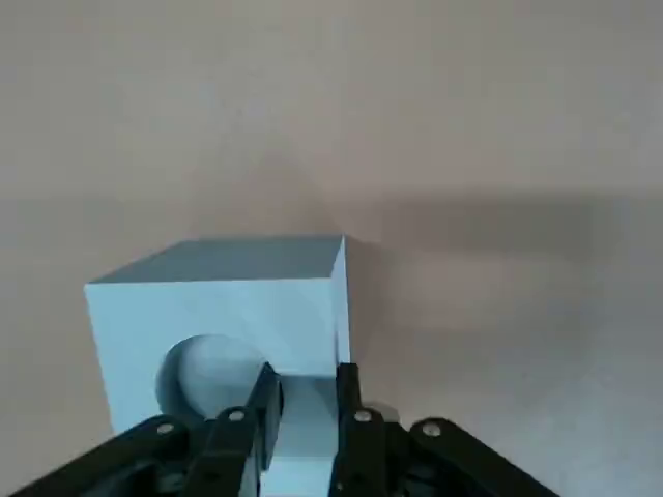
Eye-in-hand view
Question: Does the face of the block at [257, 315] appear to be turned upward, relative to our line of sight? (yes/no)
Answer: No.

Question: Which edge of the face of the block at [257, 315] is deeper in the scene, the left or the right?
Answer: The left edge.

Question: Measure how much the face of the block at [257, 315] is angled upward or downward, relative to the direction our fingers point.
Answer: Downward by 5°.

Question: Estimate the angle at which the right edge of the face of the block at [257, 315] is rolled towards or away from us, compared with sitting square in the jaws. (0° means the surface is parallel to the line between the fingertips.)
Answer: Towards us by 5°.

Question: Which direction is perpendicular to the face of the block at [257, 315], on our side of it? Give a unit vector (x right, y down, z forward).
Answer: [-0.11, 0.20, -0.97]

